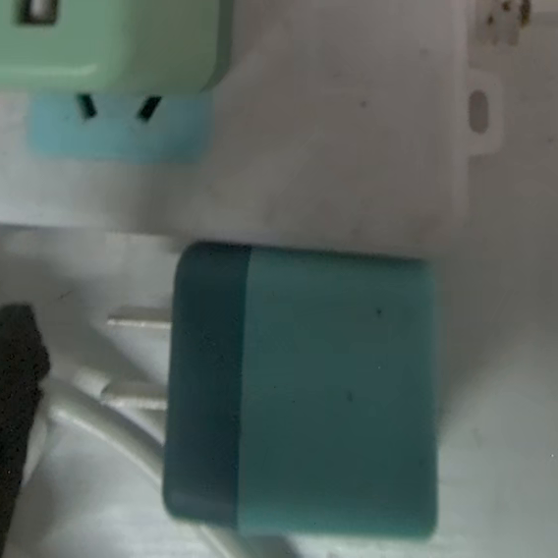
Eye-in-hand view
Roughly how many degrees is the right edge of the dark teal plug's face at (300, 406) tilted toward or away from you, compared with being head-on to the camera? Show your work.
Normal (right, down, forward): (-0.18, 0.21, -0.96)
Result: 9° toward me
